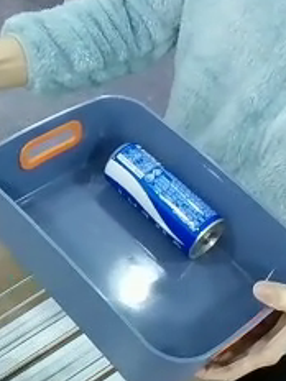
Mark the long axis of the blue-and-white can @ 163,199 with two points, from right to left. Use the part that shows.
214,244 and 111,156
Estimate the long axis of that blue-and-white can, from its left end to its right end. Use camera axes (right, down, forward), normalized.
(0.70, 0.59, -0.40)
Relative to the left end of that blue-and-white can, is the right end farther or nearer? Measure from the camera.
nearer
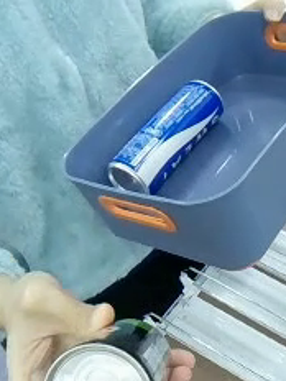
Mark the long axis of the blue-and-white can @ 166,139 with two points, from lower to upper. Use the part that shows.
122,191 and 213,88
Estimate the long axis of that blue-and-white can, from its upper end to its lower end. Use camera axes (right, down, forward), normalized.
(-0.58, 0.72, -0.37)
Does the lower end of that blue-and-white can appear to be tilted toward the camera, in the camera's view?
yes
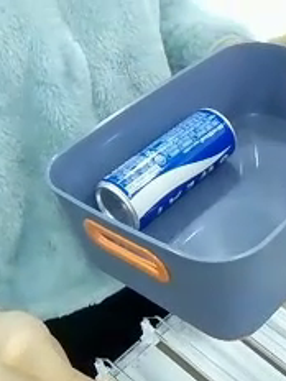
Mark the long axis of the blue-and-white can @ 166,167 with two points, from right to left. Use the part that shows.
227,120 and 107,216
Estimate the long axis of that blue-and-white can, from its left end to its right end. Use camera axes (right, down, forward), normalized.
(0.69, -0.58, 0.44)
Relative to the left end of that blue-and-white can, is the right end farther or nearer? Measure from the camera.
farther
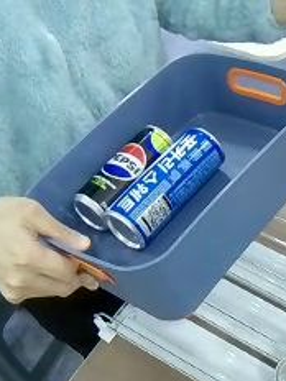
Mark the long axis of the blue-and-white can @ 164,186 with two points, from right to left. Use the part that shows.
215,139 and 115,235
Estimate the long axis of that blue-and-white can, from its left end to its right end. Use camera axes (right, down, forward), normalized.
(0.65, -0.64, 0.40)
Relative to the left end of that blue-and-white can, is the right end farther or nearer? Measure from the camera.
farther
